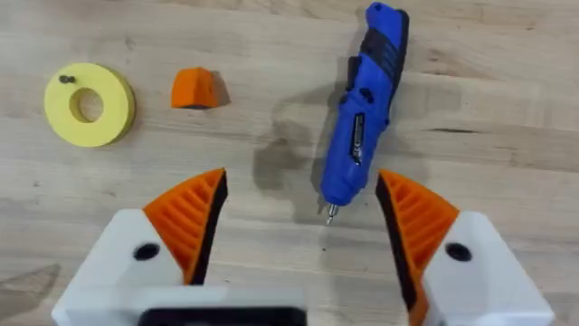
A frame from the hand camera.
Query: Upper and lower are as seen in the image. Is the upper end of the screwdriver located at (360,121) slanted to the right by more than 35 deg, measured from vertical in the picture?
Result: No
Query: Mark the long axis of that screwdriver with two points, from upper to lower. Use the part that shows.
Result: (395,6) and (329,224)
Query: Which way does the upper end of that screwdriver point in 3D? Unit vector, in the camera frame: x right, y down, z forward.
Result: x=0.28, y=-0.96, z=-0.10
